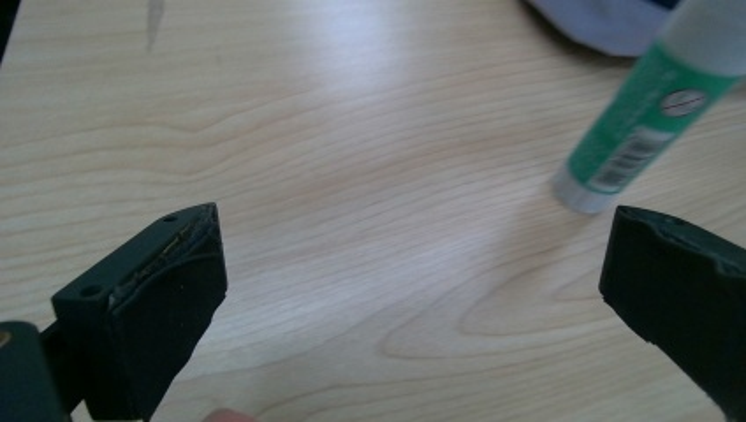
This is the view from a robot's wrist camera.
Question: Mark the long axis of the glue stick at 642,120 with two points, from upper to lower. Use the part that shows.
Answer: 744,0 and 569,208

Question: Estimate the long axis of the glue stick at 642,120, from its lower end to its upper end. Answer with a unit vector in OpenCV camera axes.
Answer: (0.07, -0.58, -0.82)

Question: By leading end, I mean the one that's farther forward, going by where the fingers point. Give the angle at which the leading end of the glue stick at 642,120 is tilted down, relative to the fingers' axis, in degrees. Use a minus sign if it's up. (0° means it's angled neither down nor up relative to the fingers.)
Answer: 53

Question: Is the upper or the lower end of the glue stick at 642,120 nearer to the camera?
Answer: Upper.

